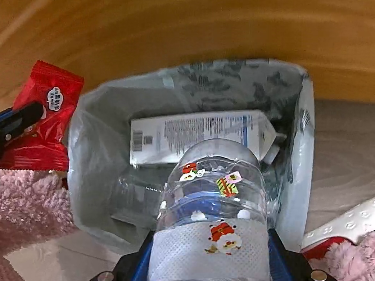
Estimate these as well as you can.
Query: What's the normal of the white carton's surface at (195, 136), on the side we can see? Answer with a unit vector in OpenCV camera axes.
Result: (-0.29, -0.13, -0.95)
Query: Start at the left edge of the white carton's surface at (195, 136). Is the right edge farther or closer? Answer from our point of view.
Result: Closer.
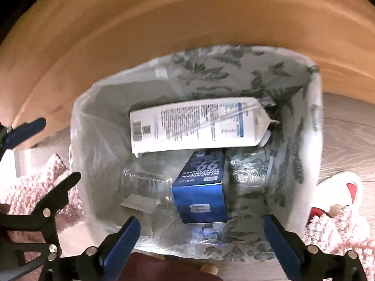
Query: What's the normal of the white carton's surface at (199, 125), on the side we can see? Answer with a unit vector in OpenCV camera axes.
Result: (-0.25, 0.02, -0.97)
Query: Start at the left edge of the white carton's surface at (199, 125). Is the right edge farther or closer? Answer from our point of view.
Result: Closer.
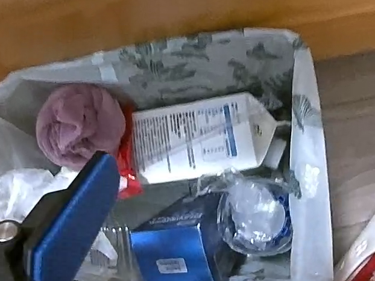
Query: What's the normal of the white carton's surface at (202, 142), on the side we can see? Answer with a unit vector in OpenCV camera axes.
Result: (-0.25, -0.12, -0.96)
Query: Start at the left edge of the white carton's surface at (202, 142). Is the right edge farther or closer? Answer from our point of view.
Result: Closer.
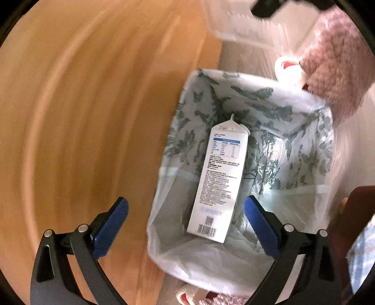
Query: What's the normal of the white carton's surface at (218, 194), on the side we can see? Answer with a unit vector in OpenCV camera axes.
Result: (-0.37, -0.23, -0.90)
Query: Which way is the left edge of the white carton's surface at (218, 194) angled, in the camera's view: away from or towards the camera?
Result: Away.
